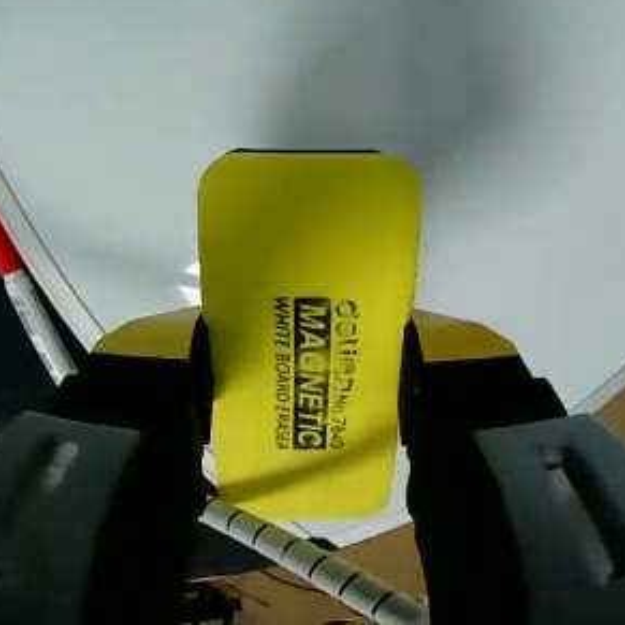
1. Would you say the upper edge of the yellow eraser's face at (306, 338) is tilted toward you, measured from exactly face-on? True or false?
true
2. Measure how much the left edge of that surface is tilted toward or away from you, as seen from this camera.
0°
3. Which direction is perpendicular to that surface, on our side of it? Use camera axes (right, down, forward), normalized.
x=0.01, y=0.34, z=-0.94
